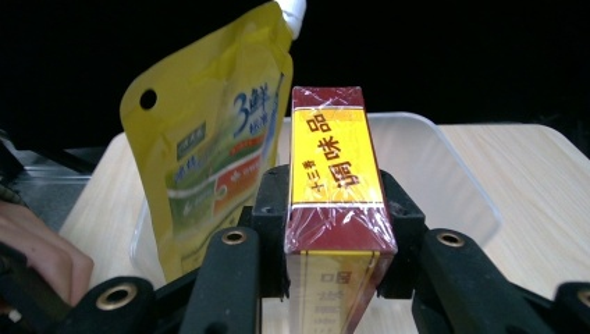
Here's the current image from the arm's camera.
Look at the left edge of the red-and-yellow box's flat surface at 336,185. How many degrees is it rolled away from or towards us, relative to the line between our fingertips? Towards by 1°.
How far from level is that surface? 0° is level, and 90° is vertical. 7°.
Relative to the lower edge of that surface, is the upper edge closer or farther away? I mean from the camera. Farther away.
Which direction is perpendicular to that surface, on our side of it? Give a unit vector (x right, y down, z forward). (0.02, -0.64, -0.77)
